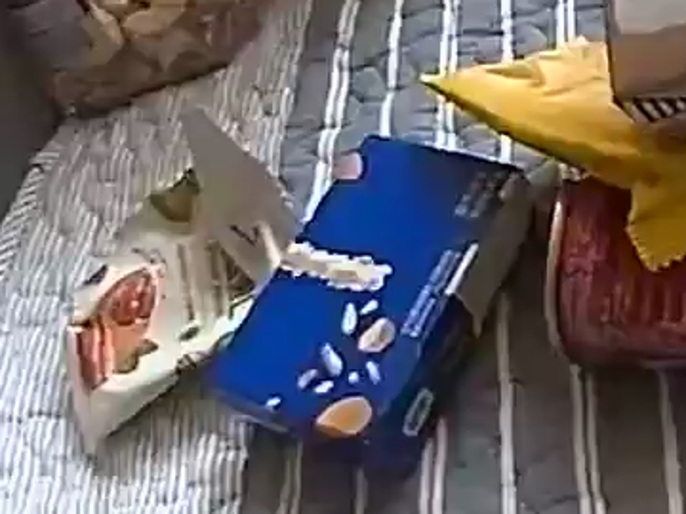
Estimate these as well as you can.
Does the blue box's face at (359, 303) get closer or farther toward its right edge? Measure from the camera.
closer

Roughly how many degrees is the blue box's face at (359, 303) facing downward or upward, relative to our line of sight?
upward by 37 degrees

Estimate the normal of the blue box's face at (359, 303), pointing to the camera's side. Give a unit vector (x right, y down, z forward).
x=-0.41, y=-0.58, z=-0.70

